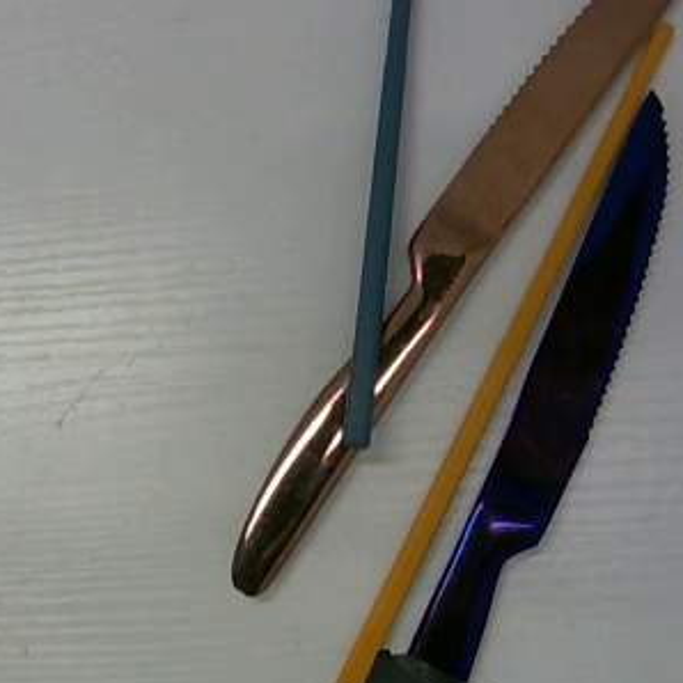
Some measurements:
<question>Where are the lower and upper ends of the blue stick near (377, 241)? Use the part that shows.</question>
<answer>(354, 450) and (402, 0)</answer>
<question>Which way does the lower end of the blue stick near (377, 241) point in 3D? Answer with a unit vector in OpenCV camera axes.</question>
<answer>x=-0.08, y=0.96, z=-0.28</answer>
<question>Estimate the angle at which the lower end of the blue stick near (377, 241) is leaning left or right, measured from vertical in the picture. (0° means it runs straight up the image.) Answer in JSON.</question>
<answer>{"direction": "left", "degrees": 6}</answer>
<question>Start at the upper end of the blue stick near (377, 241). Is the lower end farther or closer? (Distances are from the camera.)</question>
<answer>Closer.</answer>
